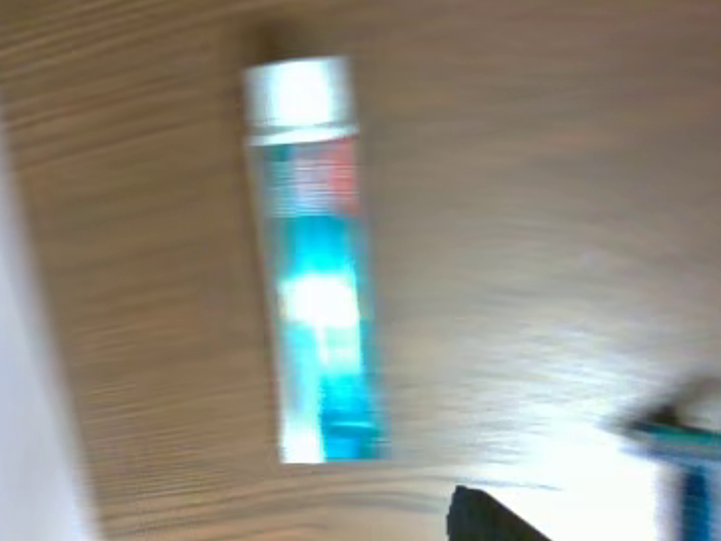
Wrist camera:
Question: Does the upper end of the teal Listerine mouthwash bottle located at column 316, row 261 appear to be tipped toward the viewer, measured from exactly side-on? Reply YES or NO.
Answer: YES

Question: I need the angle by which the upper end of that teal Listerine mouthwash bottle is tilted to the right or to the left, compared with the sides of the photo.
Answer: Left by 5°

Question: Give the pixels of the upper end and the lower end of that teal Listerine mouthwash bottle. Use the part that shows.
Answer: column 297, row 58 and column 334, row 461

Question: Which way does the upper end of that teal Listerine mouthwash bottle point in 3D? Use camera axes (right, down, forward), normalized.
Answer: [-0.06, -0.92, -0.38]

